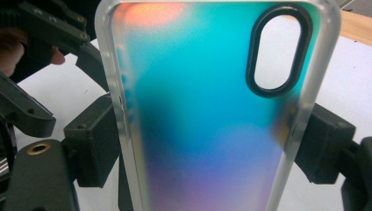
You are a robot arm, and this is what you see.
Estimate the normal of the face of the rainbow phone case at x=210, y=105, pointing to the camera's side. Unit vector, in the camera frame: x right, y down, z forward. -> [-0.05, 0.44, -0.90]
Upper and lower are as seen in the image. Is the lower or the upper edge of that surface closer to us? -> upper
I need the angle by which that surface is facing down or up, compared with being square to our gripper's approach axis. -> down by 8 deg
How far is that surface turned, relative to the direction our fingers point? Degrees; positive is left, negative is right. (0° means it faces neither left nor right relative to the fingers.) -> 3
